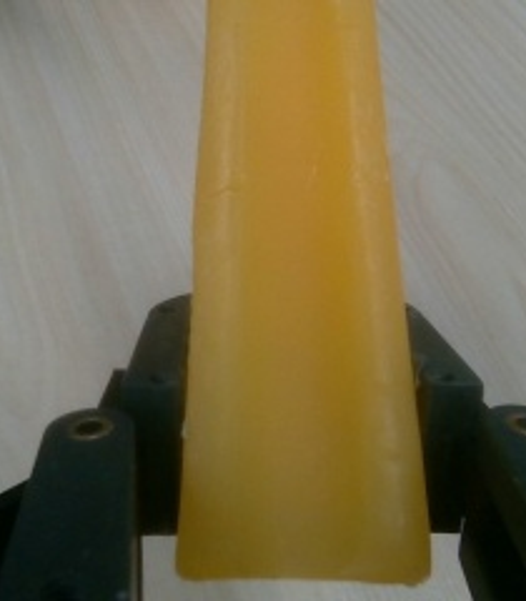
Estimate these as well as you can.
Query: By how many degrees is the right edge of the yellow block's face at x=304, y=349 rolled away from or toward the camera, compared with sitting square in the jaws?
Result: Toward the camera by 4°
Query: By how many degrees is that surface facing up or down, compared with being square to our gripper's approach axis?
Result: Up by 37°
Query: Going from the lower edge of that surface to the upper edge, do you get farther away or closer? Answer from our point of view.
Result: Farther away
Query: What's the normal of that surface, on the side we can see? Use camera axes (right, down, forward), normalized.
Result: (-0.01, -0.32, -0.95)
